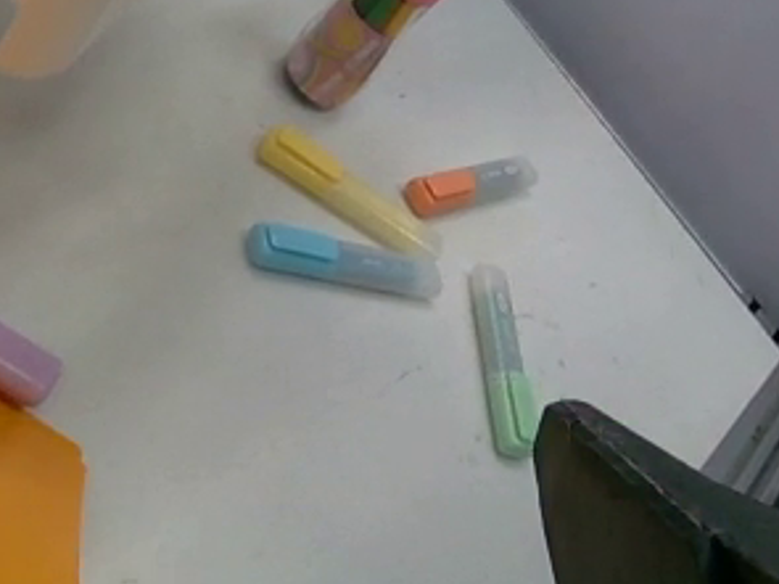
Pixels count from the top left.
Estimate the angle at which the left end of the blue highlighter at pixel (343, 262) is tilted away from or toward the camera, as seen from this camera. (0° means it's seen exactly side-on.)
toward by 38°

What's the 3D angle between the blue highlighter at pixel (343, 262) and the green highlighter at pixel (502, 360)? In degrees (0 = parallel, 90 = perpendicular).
82°

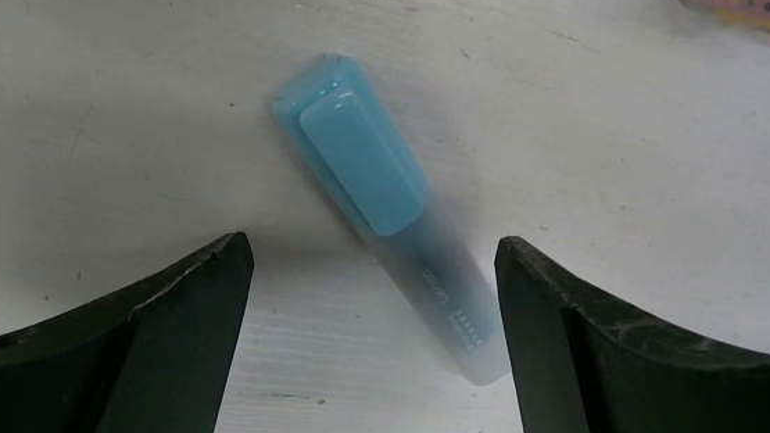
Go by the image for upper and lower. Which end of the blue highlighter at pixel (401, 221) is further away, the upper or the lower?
lower

